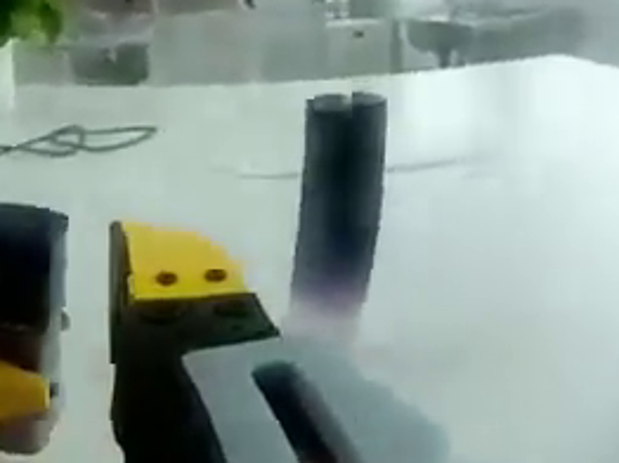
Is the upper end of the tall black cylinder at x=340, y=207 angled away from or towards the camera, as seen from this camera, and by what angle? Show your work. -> Ends: upper x=345, y=94; lower x=325, y=318
Axis, lower to upper (right, down, forward): (0.03, -0.91, -0.42)
Result: towards by 23°
